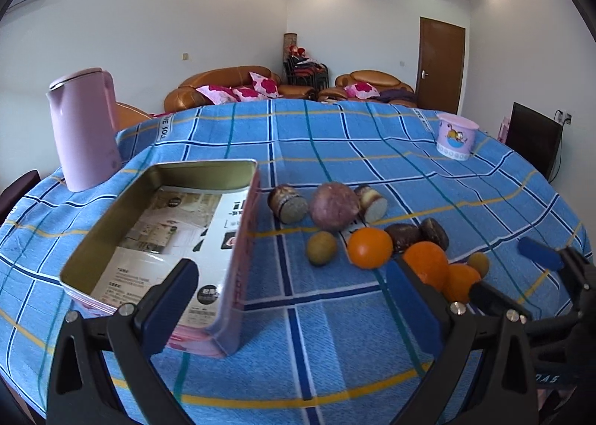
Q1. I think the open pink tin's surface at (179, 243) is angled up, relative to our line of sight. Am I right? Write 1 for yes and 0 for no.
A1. 1

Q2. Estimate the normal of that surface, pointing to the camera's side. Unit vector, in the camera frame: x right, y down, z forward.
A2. [0.02, -0.78, -0.62]

